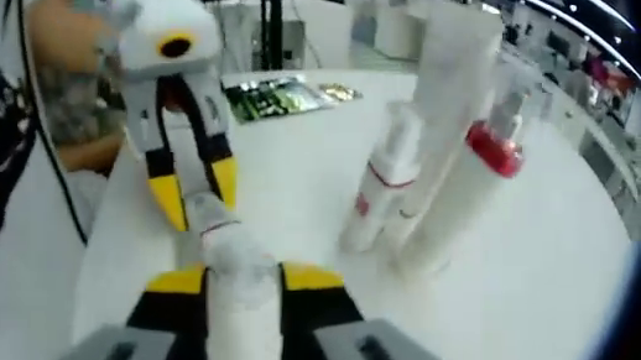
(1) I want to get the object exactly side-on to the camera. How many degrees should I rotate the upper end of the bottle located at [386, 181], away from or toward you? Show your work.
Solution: Ends: upper [416, 105]; lower [348, 254]
Axis, lower to upper (right, down, forward): [0.23, -0.77, -0.59]
Result: Turn it away from me by 35°
